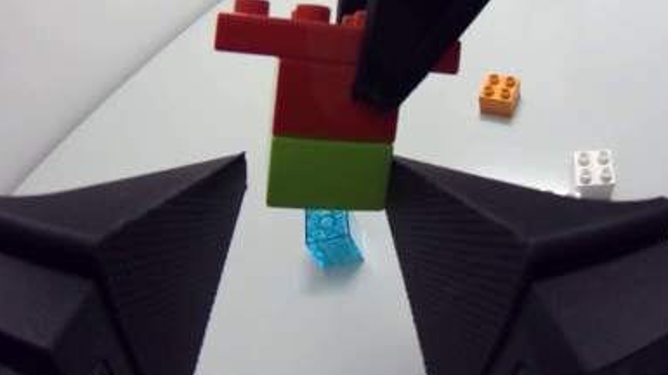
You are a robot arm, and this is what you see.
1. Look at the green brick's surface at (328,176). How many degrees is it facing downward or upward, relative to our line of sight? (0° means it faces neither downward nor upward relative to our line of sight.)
downward by 22 deg
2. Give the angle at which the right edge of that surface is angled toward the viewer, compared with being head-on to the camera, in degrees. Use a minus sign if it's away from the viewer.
-8
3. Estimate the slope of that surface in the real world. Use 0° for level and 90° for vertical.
66 deg
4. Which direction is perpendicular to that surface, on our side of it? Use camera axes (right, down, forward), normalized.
(0.14, 0.39, -0.91)
